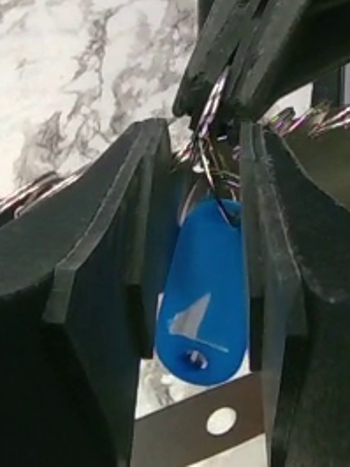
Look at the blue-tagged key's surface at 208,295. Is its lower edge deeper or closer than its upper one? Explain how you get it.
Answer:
Normal (right, down, forward): (-0.21, 0.08, -0.97)
Result: Deeper.
